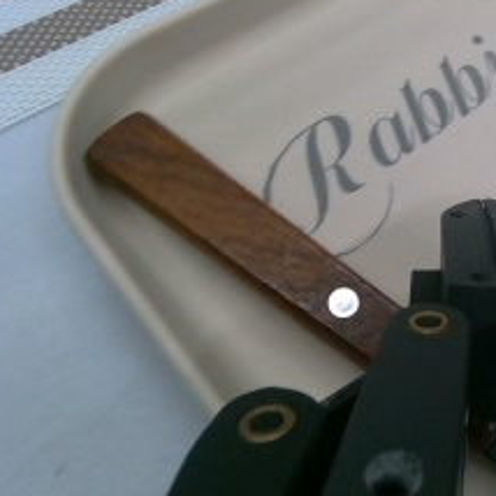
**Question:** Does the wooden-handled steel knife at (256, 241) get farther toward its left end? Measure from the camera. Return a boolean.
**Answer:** True

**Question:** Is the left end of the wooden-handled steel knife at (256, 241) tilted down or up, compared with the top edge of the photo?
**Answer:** Up.

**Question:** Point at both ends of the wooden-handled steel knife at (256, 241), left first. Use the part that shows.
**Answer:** (105, 130) and (386, 336)

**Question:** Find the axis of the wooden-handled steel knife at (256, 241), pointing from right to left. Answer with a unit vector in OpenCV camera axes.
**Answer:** (-0.77, -0.60, 0.22)

